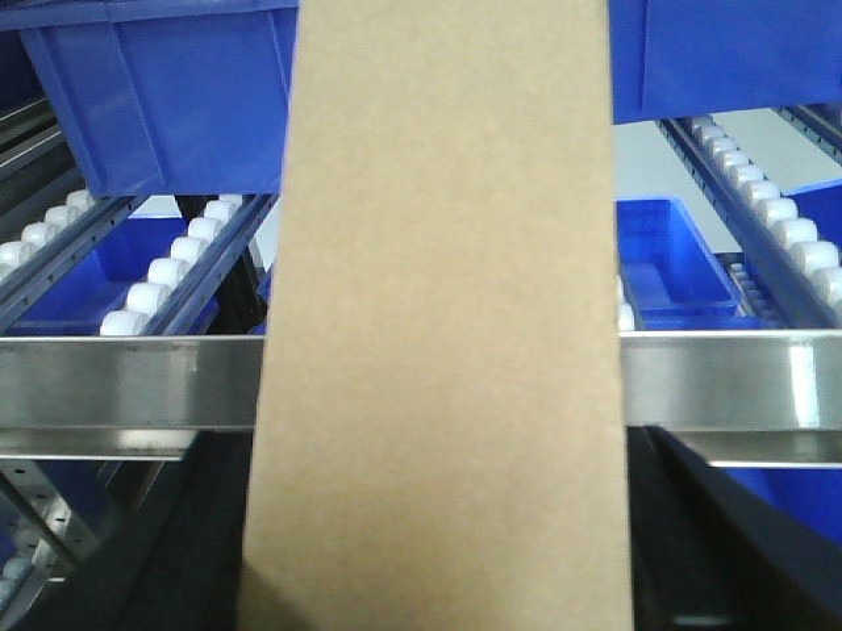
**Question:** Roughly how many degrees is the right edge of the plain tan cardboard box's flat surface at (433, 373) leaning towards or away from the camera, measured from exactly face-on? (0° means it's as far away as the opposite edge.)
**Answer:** 2° towards the camera

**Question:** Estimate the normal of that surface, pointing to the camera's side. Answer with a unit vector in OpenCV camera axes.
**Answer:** x=-0.06, y=-0.21, z=-0.98

